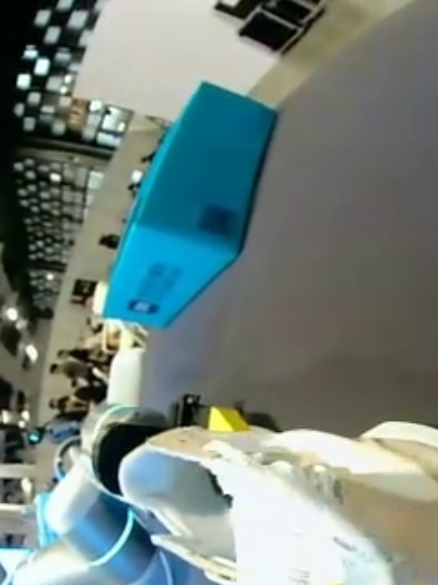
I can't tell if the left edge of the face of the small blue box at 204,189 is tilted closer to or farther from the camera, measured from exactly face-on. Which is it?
closer

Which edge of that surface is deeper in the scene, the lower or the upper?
upper

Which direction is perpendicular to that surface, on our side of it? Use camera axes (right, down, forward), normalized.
x=0.38, y=-0.32, z=-0.87

